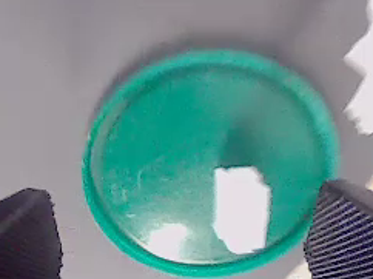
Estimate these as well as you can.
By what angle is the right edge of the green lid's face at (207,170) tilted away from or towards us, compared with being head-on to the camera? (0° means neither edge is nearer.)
Away from us by 6 deg

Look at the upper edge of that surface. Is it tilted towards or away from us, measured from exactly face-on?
Towards us

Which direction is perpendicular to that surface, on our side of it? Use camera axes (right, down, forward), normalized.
(0.06, 0.22, -0.97)

